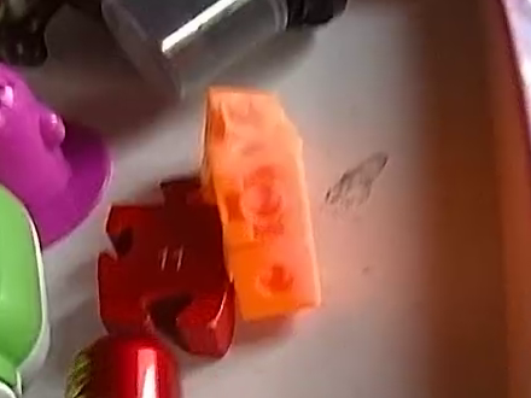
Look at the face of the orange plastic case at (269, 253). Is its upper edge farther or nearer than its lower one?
Nearer.
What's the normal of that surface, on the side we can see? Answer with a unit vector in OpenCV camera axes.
[0.04, 0.37, -0.93]
